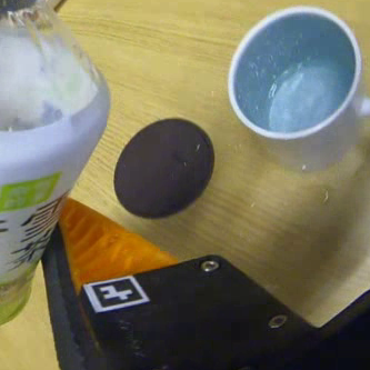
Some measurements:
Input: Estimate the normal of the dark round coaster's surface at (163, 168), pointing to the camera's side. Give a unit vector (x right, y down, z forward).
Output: [-0.38, -0.16, -0.91]
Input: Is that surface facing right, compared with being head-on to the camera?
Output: No.
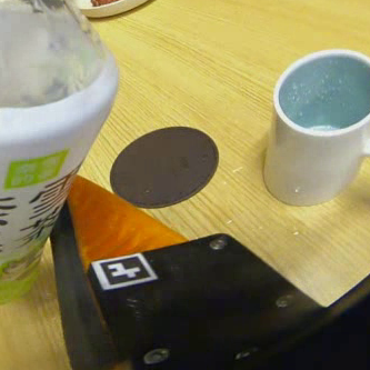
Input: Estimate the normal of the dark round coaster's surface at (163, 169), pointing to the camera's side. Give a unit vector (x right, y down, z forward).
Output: [-0.13, -0.49, -0.86]
